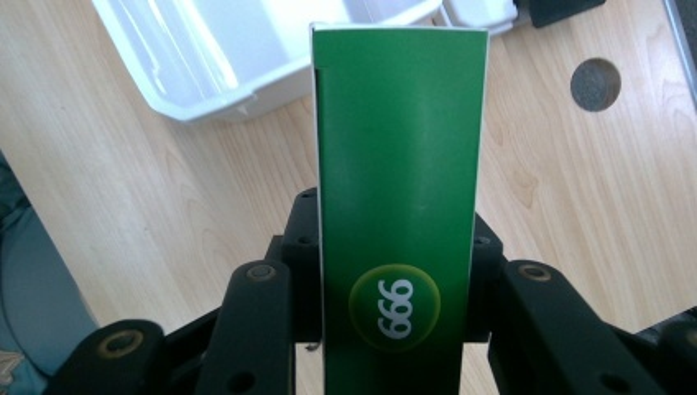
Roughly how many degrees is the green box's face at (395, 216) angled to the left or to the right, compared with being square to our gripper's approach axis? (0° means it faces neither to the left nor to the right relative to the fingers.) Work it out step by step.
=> Normal (right, down, forward): x=-0.01, y=0.24, z=-0.97
Fingers: x=-0.01, y=-0.31, z=0.95
Result: Left by 1 deg
